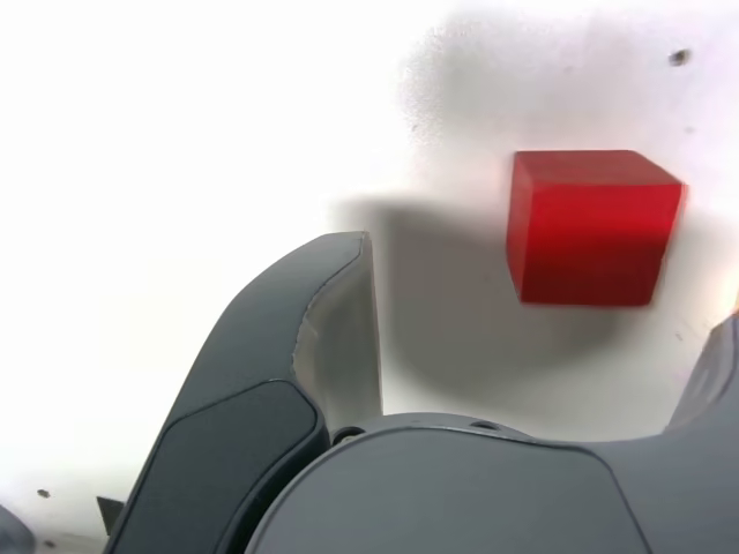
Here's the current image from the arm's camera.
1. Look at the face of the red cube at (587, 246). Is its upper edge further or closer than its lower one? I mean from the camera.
Closer
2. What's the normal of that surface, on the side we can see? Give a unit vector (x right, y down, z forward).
x=-0.15, y=0.45, z=-0.88
